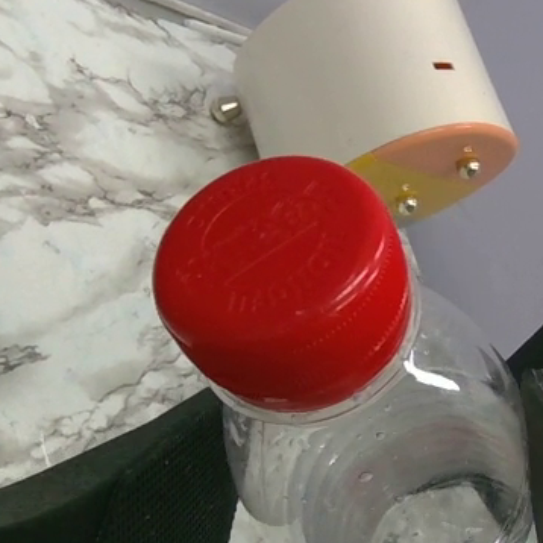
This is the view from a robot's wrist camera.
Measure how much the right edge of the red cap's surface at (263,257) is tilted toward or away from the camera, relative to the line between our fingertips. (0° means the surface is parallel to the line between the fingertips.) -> 3° toward
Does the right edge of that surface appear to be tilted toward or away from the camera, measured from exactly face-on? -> toward
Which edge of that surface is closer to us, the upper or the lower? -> lower
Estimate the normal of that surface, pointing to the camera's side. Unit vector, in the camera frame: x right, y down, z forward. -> x=-0.23, y=-0.51, z=-0.83
